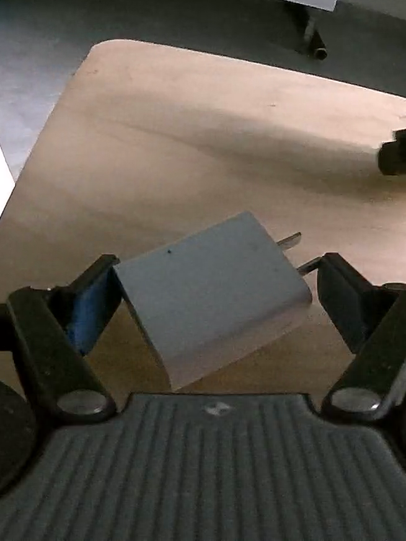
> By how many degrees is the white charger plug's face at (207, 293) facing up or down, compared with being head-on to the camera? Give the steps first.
Normal (right, down, forward): (-0.02, -0.52, -0.86)
Result: Up by 28 deg.
